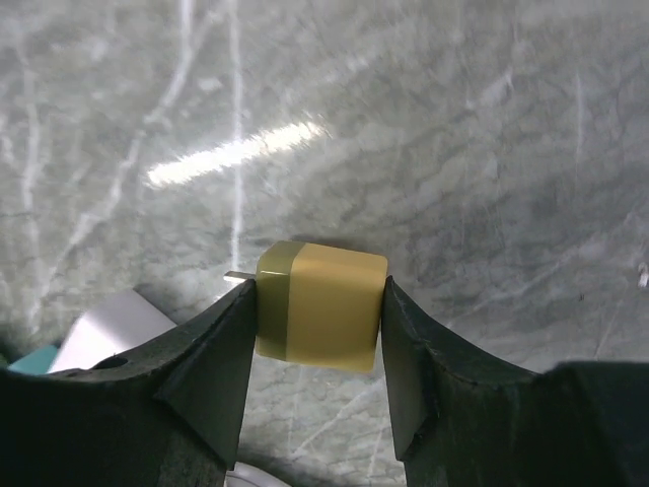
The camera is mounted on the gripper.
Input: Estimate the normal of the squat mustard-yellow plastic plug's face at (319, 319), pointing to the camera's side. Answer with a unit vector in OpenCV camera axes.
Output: (-0.13, 0.28, -0.95)
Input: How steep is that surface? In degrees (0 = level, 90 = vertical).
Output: 5 degrees.
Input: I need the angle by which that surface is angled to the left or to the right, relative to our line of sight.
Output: 9 degrees to the left.
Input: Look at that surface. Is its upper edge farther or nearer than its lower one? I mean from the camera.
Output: Nearer.
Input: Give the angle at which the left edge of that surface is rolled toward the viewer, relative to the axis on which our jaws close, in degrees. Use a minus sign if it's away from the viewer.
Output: -6
